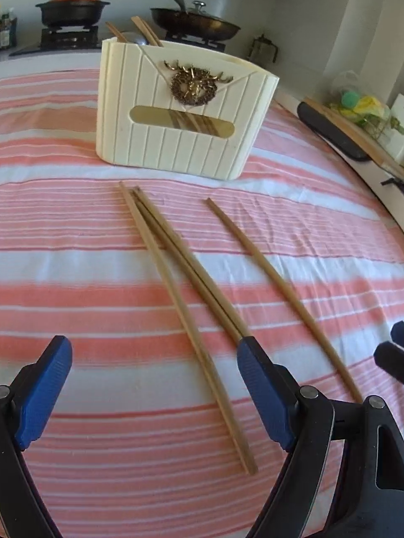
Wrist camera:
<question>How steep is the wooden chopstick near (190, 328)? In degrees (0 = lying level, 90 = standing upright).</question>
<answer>0°</answer>
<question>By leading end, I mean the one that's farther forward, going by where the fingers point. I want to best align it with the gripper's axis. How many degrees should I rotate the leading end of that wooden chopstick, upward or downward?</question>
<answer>Turn it 44° down</answer>
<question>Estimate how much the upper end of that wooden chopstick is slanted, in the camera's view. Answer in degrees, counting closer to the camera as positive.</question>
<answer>-20</answer>
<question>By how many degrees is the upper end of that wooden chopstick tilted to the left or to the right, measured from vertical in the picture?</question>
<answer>25° left</answer>
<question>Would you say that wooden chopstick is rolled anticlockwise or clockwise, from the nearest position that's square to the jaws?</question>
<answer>Anticlockwise</answer>
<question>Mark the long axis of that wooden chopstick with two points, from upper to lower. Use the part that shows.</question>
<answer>(121, 181) and (255, 473)</answer>
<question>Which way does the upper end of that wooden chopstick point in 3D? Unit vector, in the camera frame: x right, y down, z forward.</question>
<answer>x=-0.44, y=-0.80, z=0.41</answer>
